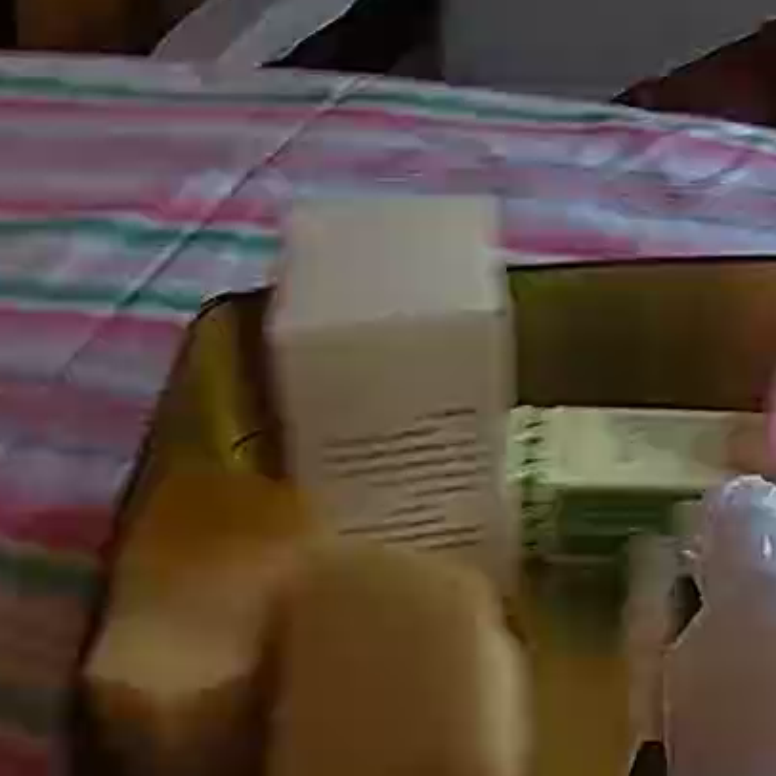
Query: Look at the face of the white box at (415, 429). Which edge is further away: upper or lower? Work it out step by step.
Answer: Normal (right, down, forward): [0.05, 0.58, -0.82]
Result: Lower.
